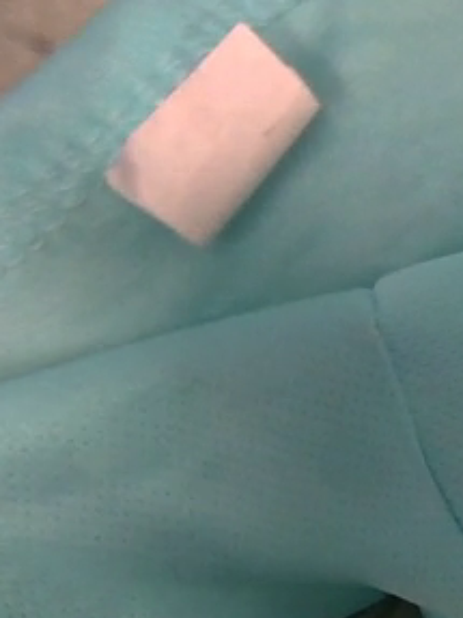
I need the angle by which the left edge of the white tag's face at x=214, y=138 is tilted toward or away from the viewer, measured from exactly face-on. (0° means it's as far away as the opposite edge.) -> 4° away.
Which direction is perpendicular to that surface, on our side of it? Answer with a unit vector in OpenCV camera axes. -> [-0.06, 0.15, -0.99]
